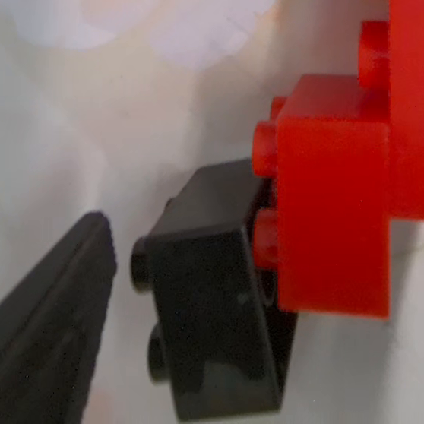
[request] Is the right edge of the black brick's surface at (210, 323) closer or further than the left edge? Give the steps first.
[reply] Normal (right, down, forward): [-0.27, 0.45, -0.85]
Result: closer
